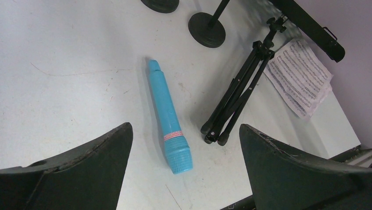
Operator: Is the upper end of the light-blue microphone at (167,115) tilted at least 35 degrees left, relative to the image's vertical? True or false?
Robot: false
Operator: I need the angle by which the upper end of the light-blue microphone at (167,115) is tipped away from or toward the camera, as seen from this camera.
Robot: 21 degrees away
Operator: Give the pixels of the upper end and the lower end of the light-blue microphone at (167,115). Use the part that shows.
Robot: (151,60) and (183,171)
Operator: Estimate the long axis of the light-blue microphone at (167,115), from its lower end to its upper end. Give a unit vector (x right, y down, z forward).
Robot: (-0.30, -0.89, 0.35)
